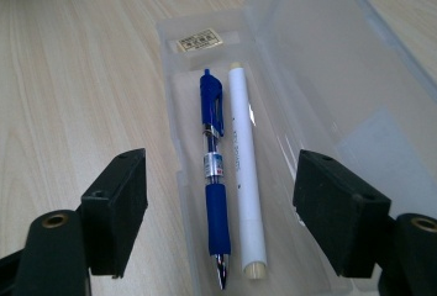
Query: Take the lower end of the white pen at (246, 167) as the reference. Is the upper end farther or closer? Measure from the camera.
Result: Farther.
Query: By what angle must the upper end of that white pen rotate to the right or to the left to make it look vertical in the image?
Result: Turn it 5° right.
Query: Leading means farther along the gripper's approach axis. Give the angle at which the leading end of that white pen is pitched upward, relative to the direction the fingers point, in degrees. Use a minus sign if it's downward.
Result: 43
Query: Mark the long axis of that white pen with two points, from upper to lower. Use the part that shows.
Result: (236, 63) and (256, 279)
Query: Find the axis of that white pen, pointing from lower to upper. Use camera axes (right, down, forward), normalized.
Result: (-0.03, -0.87, 0.48)
